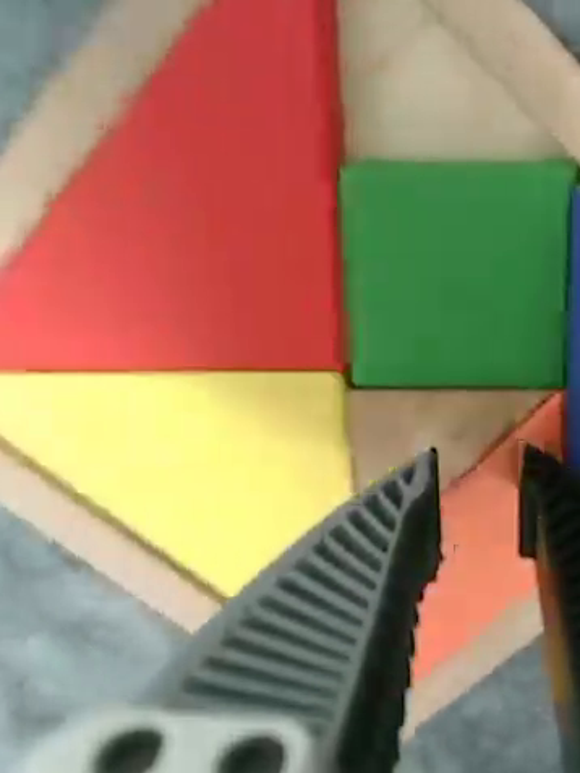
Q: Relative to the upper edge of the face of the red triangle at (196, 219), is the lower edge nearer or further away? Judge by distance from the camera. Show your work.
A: Normal (right, down, forward): [-0.26, 0.42, -0.87]
Result: further away
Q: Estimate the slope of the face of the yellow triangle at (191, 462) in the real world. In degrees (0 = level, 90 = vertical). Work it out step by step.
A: Normal (right, down, forward): [-0.26, 0.43, -0.87]
Up: [-0.26, 0.44, -0.86]
Result: 1 degree
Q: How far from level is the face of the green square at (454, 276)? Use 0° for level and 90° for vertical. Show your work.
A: Normal (right, down, forward): [-0.26, 0.40, -0.88]
Up: [-0.26, 0.44, -0.86]
Result: 3 degrees
